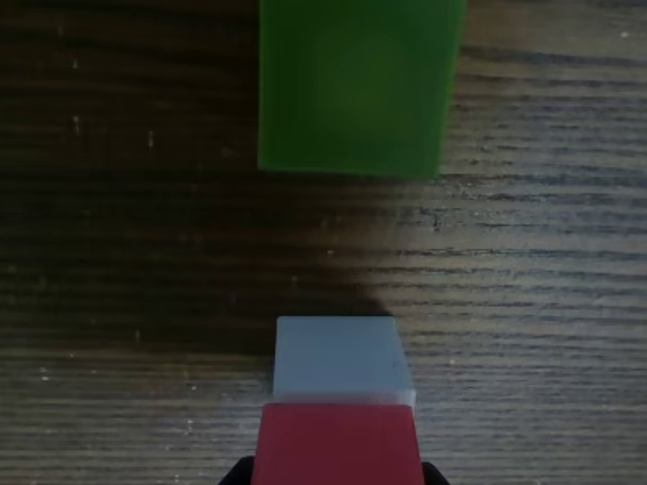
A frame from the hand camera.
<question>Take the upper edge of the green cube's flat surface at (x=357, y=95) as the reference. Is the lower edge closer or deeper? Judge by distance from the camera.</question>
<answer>deeper</answer>
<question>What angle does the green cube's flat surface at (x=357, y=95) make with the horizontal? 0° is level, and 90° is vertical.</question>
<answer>9°</answer>
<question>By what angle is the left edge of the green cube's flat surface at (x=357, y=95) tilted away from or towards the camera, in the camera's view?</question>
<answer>away from the camera by 1°</answer>
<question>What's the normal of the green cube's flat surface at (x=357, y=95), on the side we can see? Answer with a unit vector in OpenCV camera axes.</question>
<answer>x=-0.07, y=0.47, z=-0.88</answer>
